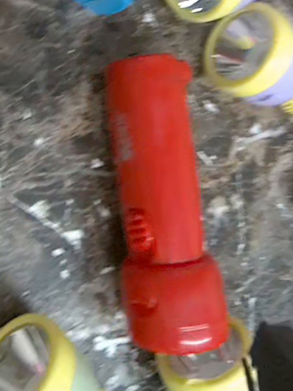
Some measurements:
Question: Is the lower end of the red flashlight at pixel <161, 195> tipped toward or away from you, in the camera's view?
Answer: Away.

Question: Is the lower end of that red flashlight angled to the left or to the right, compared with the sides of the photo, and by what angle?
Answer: Right by 7 degrees.

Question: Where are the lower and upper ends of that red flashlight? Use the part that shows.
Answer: <180, 355> and <144, 55>

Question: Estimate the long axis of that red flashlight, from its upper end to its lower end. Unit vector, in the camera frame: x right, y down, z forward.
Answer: [0.09, 0.99, 0.13]

